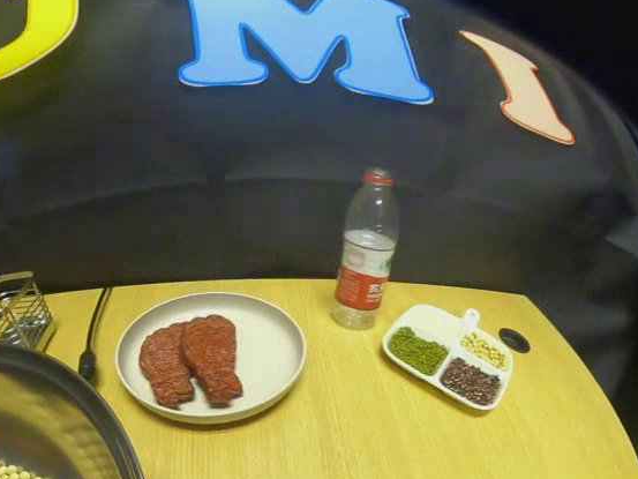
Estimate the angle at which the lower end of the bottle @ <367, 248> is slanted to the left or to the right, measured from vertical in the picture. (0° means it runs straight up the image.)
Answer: 10° left.
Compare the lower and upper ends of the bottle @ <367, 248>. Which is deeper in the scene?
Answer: Lower.
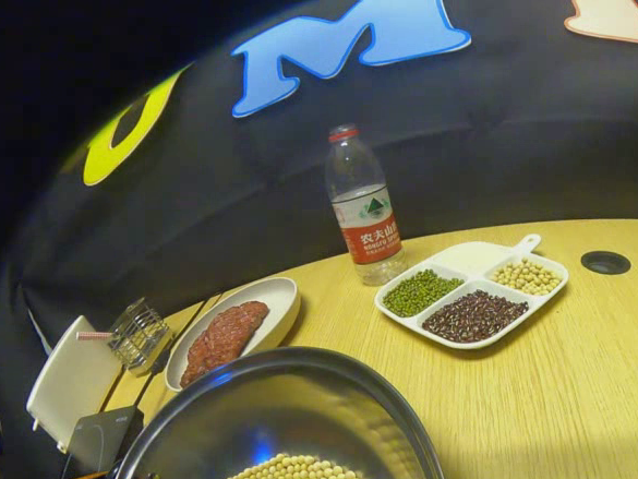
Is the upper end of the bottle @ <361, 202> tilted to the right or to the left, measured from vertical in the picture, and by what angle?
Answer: 16° left.
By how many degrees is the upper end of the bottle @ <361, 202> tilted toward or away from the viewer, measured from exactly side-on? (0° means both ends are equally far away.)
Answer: 5° toward.
